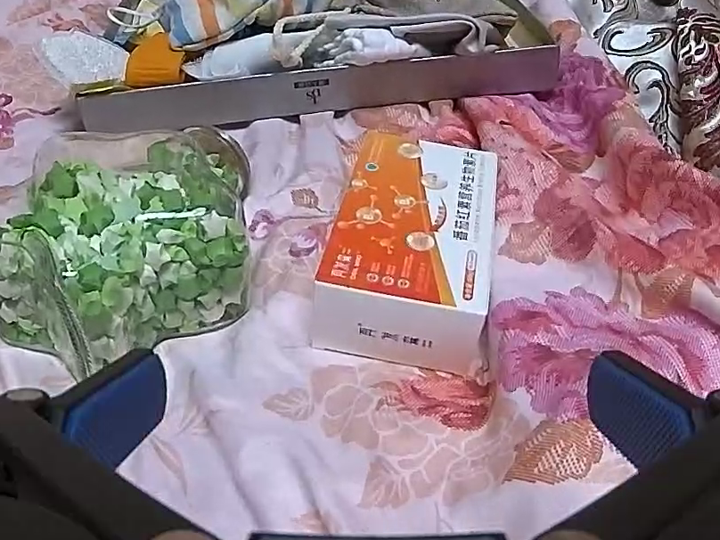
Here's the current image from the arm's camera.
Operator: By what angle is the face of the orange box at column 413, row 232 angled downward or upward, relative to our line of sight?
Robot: upward by 49°
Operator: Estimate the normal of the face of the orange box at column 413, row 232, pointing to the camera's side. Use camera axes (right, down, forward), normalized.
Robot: x=0.08, y=-0.71, z=-0.70
